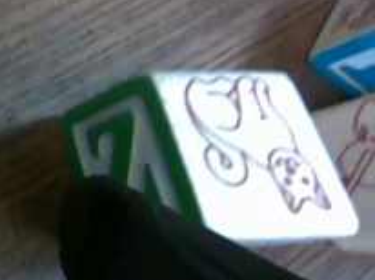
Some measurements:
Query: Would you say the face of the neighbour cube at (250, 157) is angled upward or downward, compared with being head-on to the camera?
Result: upward
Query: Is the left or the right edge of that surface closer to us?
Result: the left edge
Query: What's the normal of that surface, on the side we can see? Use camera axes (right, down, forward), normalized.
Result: (0.64, -0.27, -0.72)
